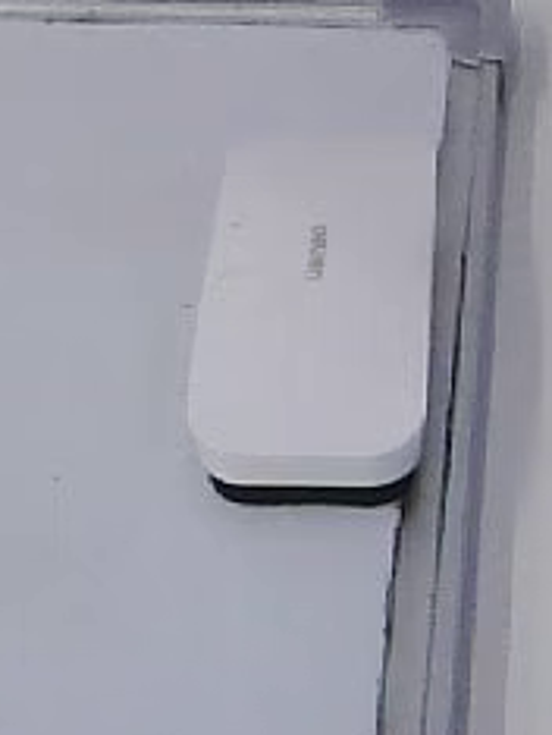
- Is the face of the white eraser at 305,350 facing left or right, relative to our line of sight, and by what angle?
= 5 deg left.
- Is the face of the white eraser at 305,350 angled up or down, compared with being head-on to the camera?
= Up.
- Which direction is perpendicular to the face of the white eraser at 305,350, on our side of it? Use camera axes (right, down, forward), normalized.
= (-0.07, -0.69, -0.72)
